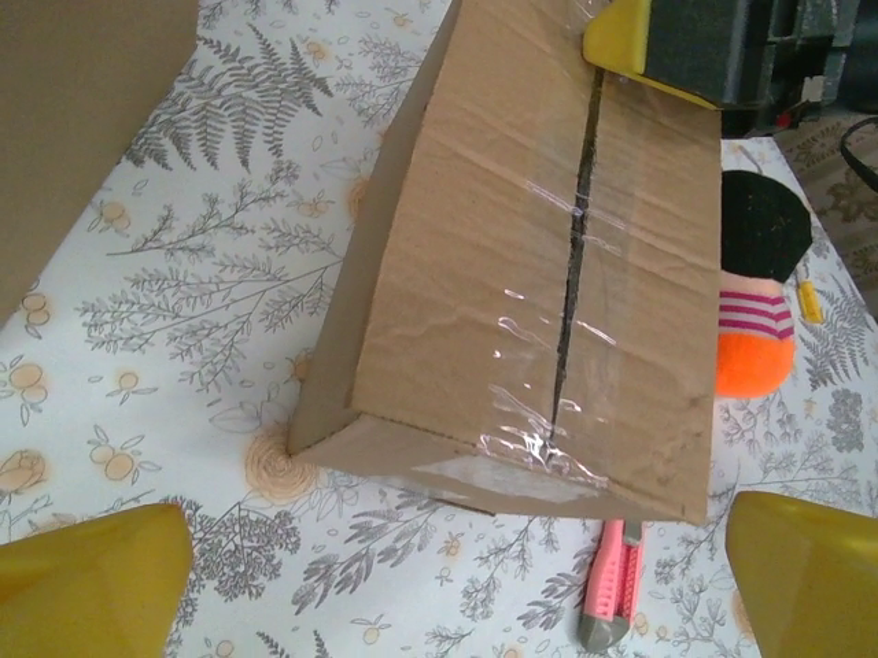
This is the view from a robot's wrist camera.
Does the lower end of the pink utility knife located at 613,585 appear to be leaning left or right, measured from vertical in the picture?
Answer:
left
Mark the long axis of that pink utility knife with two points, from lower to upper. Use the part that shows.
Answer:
600,655 and 626,520
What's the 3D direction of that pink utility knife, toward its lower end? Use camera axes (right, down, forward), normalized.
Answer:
x=-0.32, y=0.87, z=-0.37
